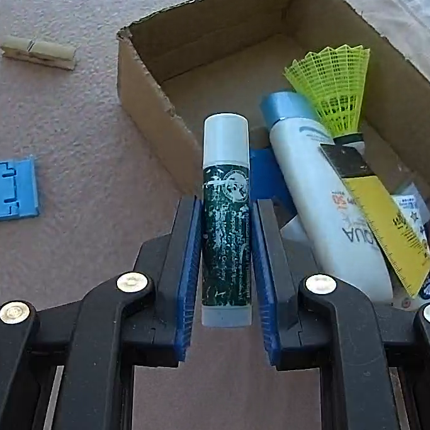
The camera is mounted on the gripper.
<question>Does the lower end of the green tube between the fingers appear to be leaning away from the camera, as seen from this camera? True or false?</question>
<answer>false</answer>
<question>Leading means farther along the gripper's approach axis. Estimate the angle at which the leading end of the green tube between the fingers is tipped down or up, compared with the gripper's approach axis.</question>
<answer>up by 48 deg</answer>
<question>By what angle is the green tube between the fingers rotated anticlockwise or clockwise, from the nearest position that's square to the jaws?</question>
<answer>anticlockwise by 1 deg</answer>
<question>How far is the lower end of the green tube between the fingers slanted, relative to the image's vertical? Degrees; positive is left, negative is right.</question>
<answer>-1</answer>
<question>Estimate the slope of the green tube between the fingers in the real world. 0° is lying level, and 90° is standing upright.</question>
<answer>9 deg</answer>
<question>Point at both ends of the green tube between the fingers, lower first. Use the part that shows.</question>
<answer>227,327 and 225,113</answer>
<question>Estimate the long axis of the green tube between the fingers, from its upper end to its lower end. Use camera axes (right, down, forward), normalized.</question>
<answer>[0.00, 0.98, -0.19]</answer>
